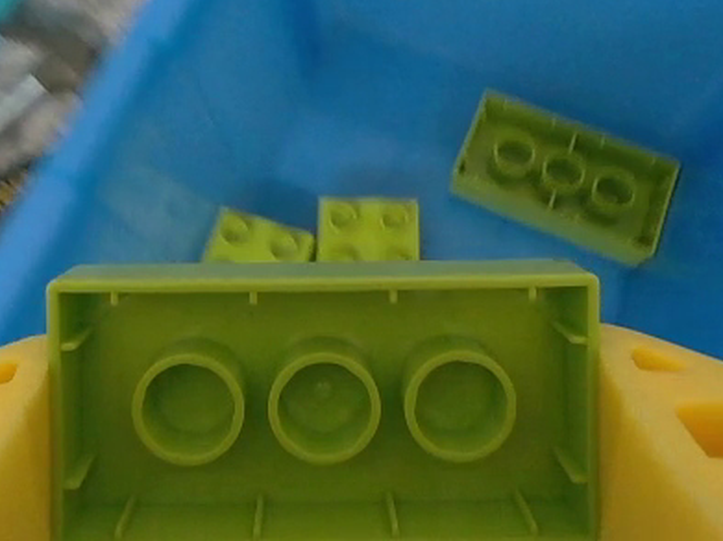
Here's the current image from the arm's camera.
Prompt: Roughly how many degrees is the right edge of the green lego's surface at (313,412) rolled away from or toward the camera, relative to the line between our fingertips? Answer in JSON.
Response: {"direction": "none", "degrees": 0}

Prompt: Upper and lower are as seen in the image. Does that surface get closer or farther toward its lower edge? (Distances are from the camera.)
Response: Farther.

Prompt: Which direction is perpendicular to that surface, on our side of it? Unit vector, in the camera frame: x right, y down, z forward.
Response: (0.05, 0.17, -0.98)

